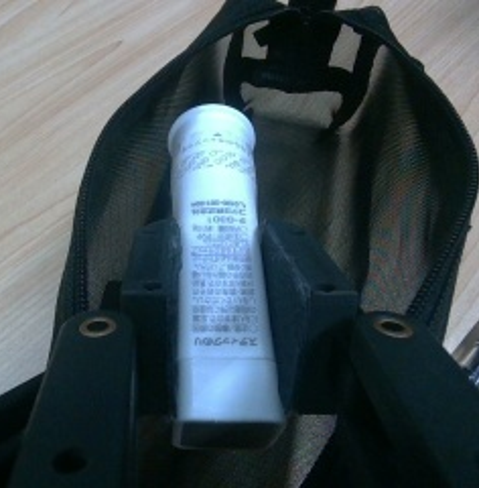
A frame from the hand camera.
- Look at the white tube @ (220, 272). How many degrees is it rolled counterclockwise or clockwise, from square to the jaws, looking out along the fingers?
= Counterclockwise by 2 degrees.
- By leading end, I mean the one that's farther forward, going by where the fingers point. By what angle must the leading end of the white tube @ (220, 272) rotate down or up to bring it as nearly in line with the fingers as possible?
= Turn it down by 47 degrees.
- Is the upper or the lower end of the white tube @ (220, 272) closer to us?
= Lower.
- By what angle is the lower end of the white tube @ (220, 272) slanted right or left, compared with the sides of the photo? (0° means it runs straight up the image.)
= Right by 4 degrees.
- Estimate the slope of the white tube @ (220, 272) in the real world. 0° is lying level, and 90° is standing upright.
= 4 degrees.
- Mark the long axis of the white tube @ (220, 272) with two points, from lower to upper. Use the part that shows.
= (233, 447) and (207, 105)
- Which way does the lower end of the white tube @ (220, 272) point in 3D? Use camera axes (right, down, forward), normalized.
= x=0.09, y=0.90, z=-0.43
